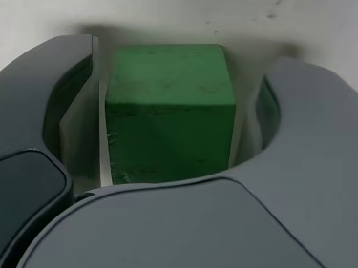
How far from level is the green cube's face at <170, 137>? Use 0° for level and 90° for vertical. 5°
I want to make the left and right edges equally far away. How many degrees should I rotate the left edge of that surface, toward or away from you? turn it away from me by 2°
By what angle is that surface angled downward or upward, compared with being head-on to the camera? down by 37°
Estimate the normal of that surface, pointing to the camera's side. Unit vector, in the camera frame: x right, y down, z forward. [0.05, 0.59, -0.81]
